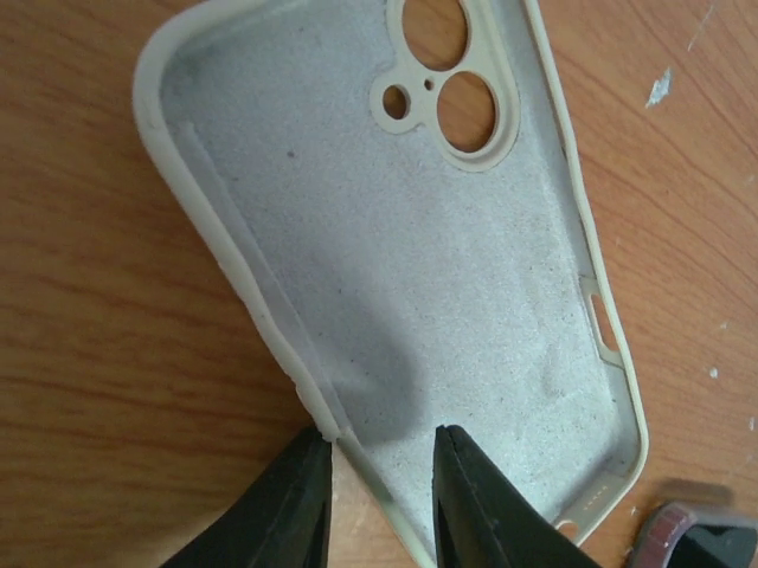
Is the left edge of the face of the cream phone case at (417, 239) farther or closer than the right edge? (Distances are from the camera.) closer
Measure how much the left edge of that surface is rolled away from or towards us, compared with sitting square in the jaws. towards by 29 degrees
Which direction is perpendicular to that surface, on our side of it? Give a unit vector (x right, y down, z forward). x=0.48, y=0.16, z=-0.86
